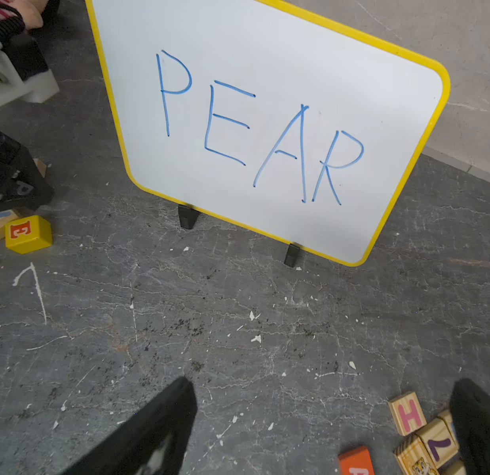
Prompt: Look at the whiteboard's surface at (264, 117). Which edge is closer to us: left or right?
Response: the right edge

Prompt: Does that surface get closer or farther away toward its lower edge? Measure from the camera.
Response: farther away

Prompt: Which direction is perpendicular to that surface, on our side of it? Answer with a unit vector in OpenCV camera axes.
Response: x=-0.41, y=0.61, z=-0.67

